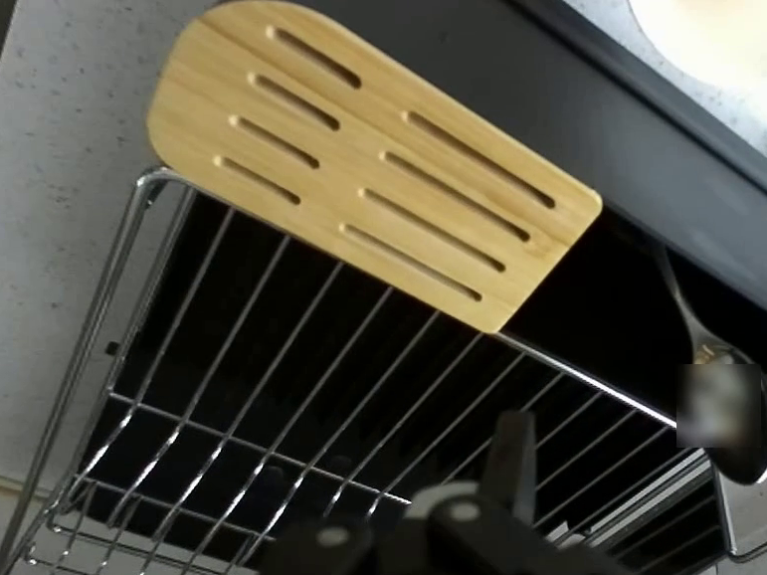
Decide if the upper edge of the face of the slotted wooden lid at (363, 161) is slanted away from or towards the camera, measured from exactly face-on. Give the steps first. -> Normal (right, down, forward): (-0.19, 0.60, -0.78)
Result: towards
